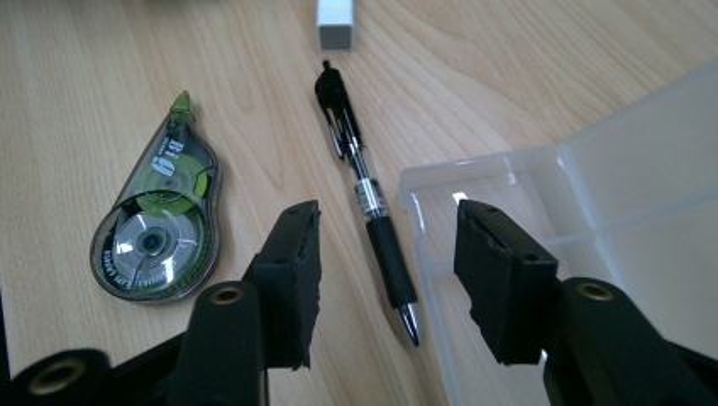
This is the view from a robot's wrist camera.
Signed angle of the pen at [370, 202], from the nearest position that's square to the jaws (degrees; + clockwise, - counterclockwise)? -23
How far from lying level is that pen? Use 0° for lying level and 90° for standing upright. 2 deg
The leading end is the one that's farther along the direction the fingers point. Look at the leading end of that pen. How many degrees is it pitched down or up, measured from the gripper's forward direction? Up by 48 deg
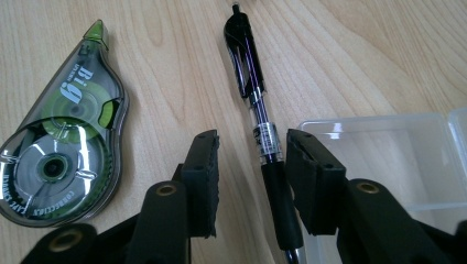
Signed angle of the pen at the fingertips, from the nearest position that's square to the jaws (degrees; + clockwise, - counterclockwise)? -14
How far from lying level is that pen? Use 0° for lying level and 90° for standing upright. 1 deg
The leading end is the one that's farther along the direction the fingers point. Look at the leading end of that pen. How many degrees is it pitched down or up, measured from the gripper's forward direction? Up by 57 deg
